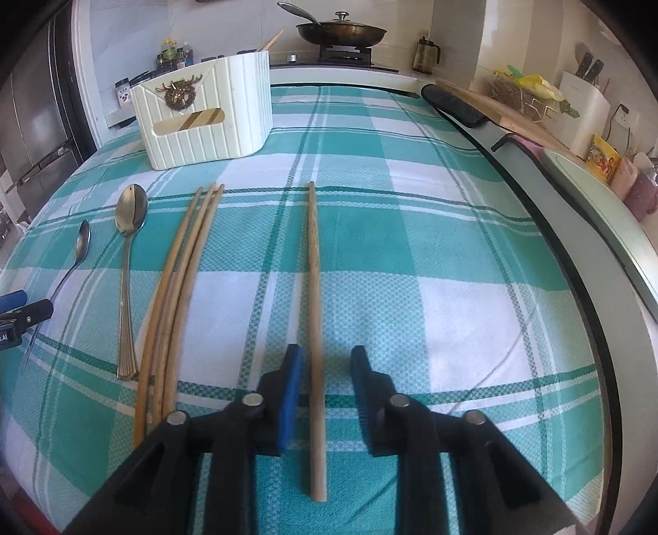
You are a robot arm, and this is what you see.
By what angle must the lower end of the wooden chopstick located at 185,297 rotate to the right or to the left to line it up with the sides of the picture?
turn it 13° to the right
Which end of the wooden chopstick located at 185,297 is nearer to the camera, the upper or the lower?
the lower end
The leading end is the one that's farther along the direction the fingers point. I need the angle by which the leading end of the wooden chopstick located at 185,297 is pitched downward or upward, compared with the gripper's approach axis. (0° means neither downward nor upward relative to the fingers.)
40° upward
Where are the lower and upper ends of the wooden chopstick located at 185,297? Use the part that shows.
168,414 and 222,183
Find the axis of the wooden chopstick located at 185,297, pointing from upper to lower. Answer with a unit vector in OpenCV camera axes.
(0.10, 0.77, -0.63)
